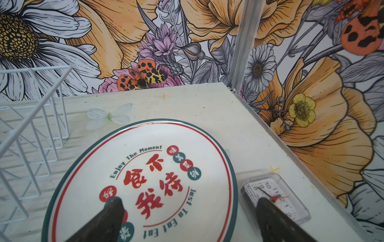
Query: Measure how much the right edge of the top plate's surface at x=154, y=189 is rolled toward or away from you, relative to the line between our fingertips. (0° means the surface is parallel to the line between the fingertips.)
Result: 1° away.
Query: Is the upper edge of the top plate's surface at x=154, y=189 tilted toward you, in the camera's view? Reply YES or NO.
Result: NO
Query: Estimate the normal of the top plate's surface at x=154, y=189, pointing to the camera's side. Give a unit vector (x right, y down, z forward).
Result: [0.02, -0.77, -0.64]
